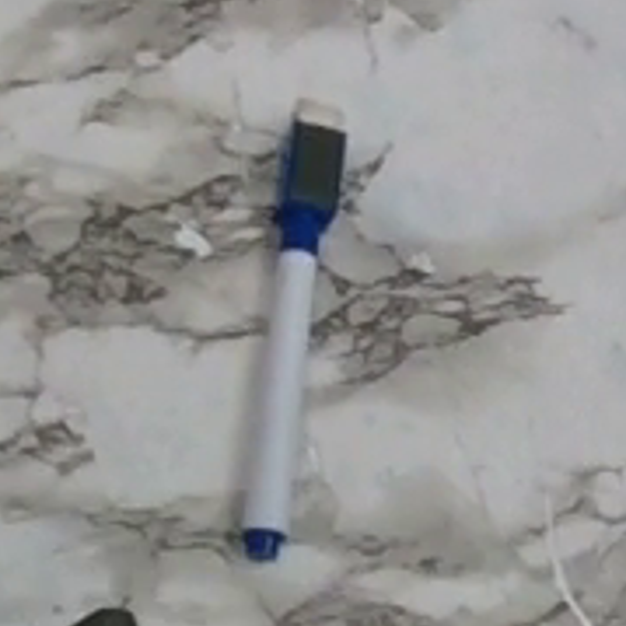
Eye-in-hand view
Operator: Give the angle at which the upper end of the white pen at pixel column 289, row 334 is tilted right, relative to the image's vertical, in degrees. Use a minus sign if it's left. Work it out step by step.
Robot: Ends: upper column 319, row 103; lower column 260, row 561
Result: 7
